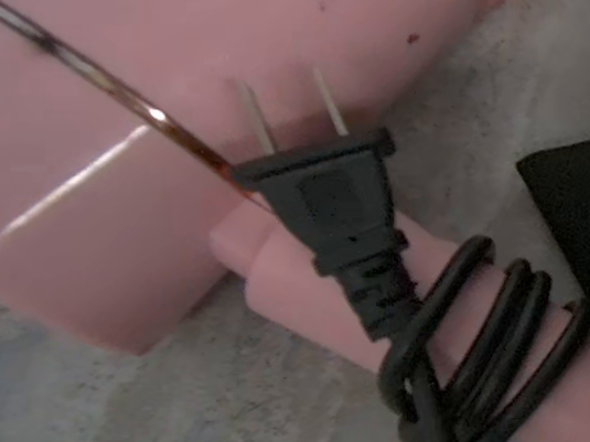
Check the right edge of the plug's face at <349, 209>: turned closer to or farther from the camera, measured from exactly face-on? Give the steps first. Normal (right, down, forward): x=-0.23, y=0.03, z=-0.97
Result: closer to the camera
